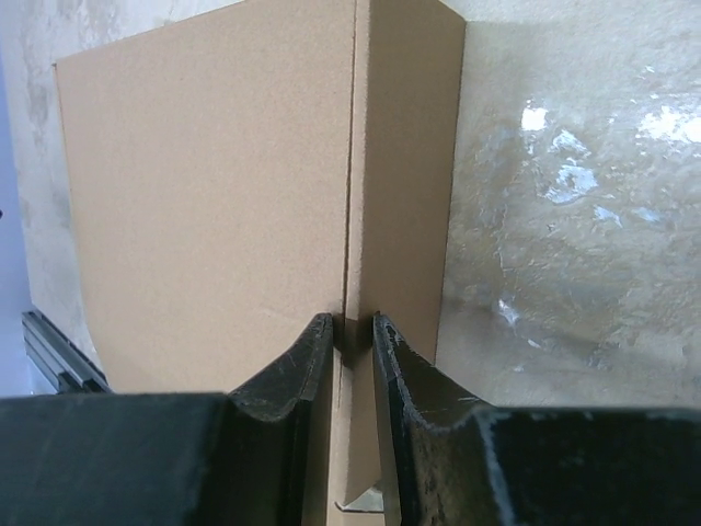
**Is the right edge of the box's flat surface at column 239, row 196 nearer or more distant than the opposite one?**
nearer

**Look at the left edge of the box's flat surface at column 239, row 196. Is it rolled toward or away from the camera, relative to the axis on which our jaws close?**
away

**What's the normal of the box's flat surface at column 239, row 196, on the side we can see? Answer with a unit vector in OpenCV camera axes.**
[-0.66, 0.16, -0.73]

